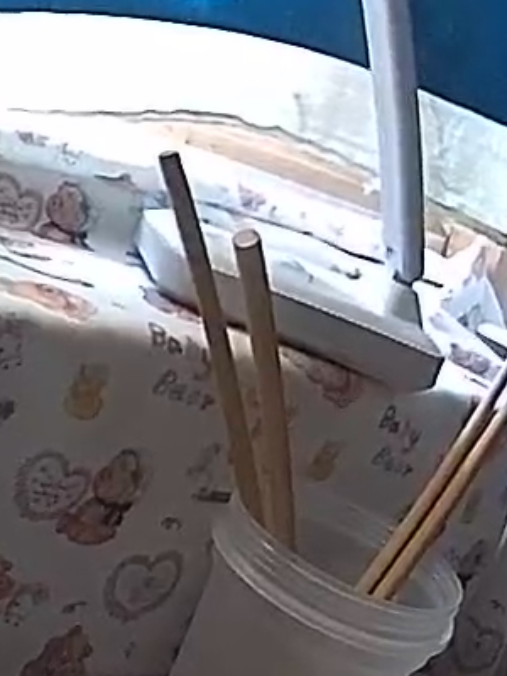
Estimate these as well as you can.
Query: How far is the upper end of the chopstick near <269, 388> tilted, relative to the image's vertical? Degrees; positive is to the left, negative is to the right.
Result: 6
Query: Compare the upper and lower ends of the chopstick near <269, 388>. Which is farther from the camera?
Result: Lower
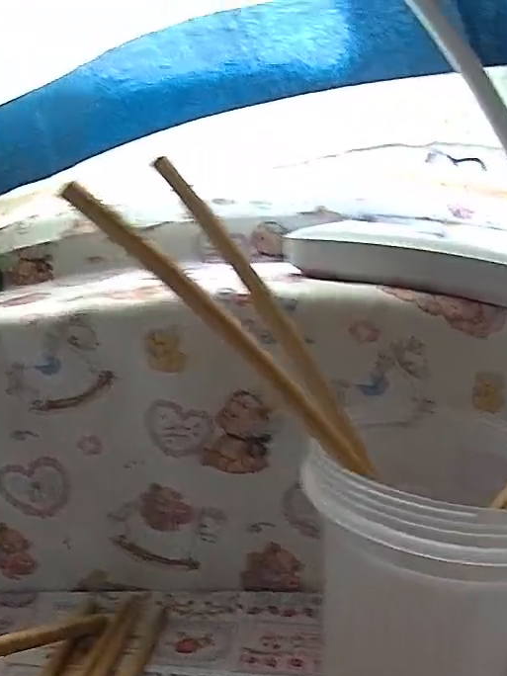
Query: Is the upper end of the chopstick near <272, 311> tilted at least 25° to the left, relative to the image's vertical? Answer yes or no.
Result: Yes
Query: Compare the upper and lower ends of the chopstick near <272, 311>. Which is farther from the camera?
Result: Upper
